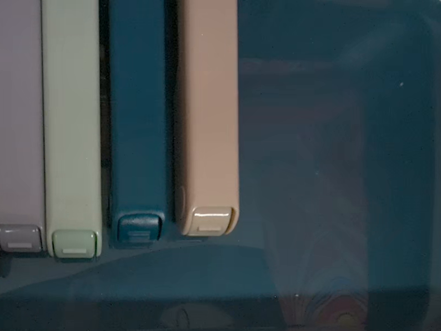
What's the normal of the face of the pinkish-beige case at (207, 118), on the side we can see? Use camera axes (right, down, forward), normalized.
(0.36, -0.32, -0.88)
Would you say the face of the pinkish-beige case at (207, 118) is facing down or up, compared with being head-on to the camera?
Up
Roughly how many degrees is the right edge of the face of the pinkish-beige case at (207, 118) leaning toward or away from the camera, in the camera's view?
Away from the camera by 20°
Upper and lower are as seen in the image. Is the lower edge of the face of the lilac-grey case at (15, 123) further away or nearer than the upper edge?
Nearer
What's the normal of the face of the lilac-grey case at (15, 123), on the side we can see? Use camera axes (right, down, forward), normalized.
(0.31, -0.32, -0.90)
